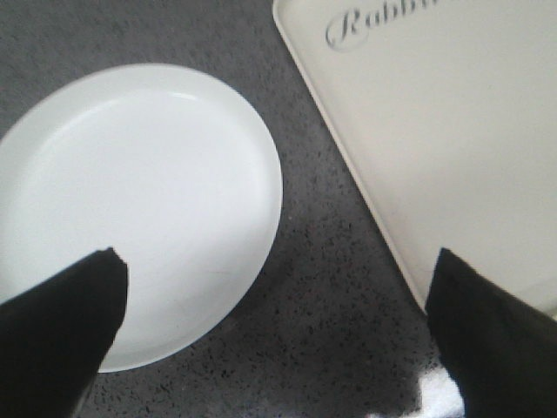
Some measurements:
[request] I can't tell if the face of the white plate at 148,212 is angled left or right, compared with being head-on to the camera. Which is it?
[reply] left
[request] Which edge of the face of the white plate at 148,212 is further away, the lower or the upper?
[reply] upper
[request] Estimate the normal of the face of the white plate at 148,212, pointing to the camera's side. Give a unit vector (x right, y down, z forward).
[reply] (-0.13, -0.32, -0.94)
